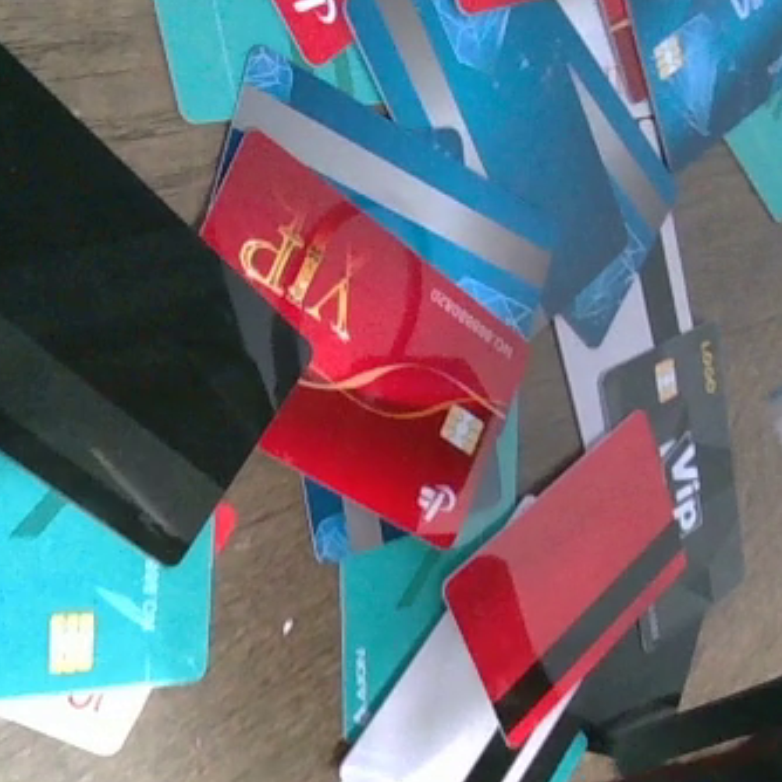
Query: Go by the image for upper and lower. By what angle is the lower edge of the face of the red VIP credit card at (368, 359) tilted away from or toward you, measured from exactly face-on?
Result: 2 degrees toward me.
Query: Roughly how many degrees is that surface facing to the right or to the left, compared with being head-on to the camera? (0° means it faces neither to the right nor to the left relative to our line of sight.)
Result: 36 degrees to the right.
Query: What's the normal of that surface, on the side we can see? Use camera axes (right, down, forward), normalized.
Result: x=0.61, y=0.00, z=-0.79
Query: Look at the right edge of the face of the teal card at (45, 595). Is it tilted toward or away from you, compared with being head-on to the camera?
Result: Away from me.
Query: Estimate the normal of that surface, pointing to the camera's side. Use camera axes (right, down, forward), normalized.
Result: x=0.62, y=0.00, z=-0.79
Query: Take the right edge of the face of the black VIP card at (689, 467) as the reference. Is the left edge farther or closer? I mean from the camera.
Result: Closer.
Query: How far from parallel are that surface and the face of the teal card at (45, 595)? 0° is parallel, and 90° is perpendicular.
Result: 1 degree.
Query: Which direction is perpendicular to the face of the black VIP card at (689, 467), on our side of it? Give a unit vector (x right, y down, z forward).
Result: x=0.63, y=-0.01, z=-0.77
